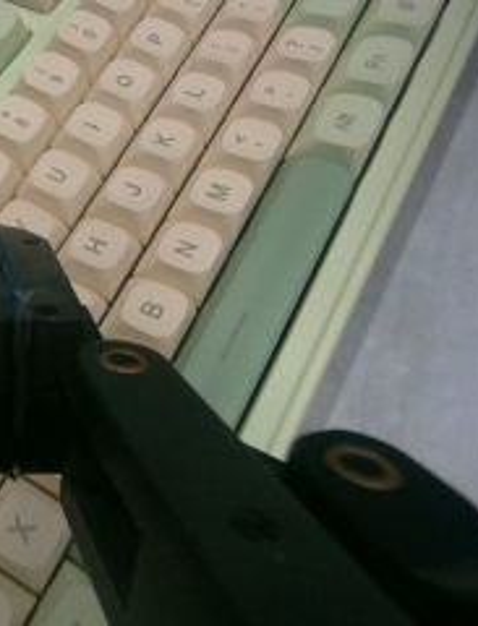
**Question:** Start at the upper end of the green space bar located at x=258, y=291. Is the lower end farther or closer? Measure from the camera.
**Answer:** closer

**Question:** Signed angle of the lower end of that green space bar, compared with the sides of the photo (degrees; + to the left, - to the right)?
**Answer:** 27

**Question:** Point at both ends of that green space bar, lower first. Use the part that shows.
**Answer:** x=196, y=410 and x=326, y=159

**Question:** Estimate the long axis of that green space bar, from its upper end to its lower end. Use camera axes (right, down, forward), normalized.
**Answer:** (-0.37, 0.78, -0.50)

